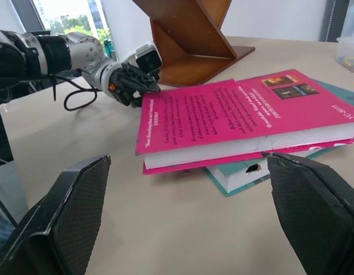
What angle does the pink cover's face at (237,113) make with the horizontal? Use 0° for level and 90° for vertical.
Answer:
2 degrees
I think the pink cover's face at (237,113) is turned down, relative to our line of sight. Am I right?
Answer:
nope
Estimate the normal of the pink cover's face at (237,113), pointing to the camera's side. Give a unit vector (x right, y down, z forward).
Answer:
(-0.14, -0.81, -0.57)
